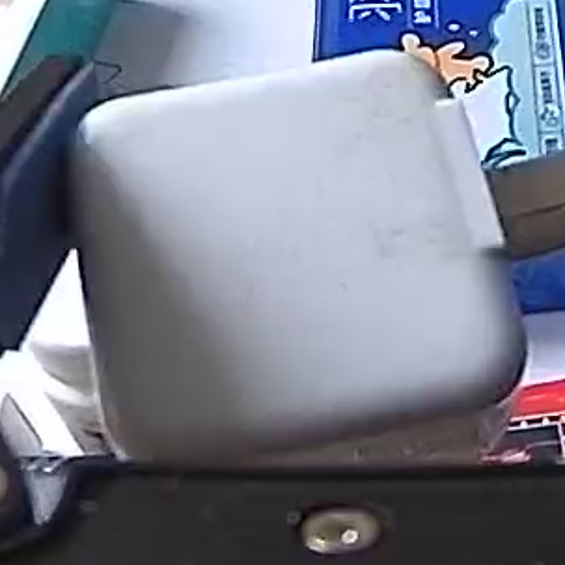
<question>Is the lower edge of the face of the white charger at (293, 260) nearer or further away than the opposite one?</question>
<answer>Nearer</answer>
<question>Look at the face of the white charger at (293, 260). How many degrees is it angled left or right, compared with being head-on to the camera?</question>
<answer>2 deg left</answer>
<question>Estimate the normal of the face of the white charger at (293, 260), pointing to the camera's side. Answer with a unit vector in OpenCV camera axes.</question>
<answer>(-0.03, -0.33, -0.94)</answer>
